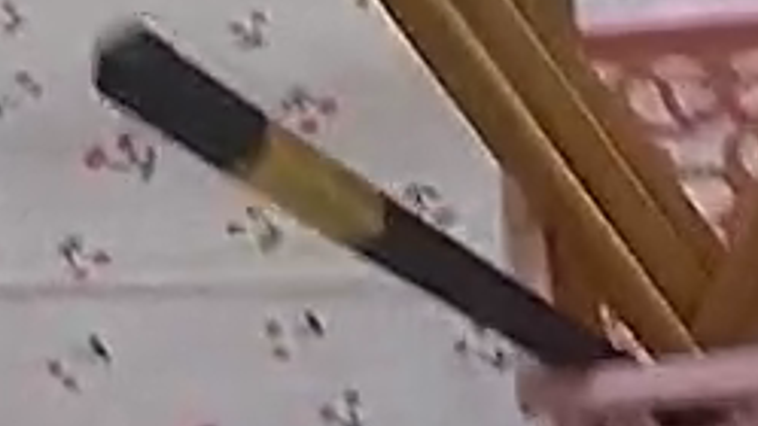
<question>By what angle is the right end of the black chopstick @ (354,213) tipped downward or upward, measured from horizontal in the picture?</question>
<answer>Down by 32°</answer>
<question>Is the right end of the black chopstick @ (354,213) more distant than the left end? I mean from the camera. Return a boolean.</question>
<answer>True</answer>
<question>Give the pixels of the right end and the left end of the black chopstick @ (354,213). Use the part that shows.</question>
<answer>(615,374) and (99,46)</answer>
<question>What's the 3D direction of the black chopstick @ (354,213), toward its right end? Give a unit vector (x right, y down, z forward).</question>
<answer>[0.62, 0.40, 0.67]</answer>
